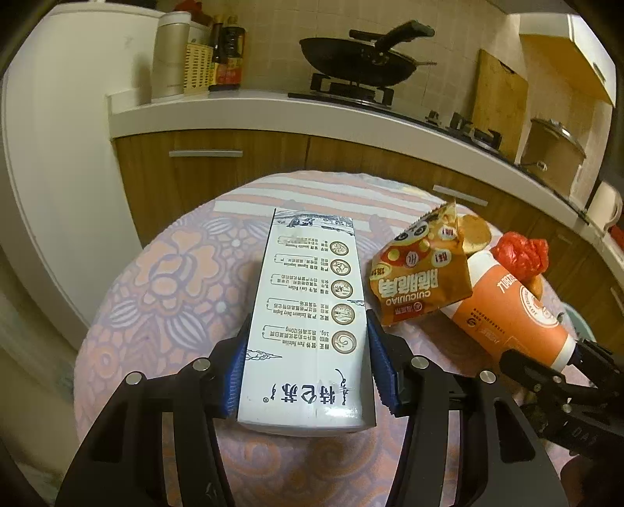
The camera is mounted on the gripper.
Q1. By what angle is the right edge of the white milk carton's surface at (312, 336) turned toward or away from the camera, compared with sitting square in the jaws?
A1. 8° away

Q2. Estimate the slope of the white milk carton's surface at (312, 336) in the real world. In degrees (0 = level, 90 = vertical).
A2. 3°

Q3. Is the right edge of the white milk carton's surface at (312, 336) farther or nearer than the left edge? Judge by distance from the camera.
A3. farther

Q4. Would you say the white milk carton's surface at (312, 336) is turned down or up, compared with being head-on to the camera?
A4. up

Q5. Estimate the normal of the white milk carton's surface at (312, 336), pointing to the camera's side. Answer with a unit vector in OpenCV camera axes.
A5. x=0.16, y=-0.69, z=-0.71

